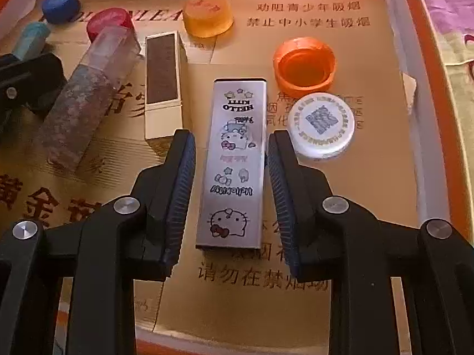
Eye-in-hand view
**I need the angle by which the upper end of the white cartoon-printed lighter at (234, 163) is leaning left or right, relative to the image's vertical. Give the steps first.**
Ends: upper (236, 76); lower (231, 250)
Result: 2° right

